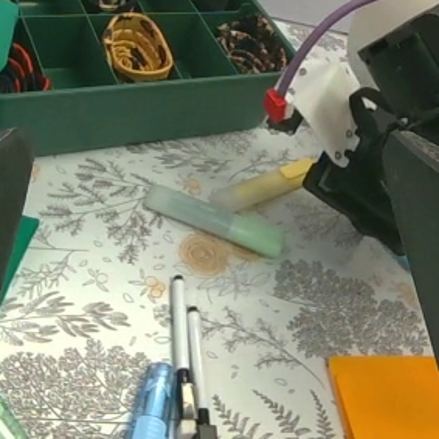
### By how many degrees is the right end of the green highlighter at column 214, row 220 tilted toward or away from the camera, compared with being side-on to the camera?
0 deg

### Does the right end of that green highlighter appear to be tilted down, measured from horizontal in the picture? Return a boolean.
true

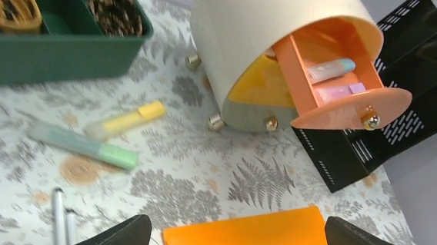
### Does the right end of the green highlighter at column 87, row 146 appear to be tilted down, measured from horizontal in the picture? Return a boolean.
true

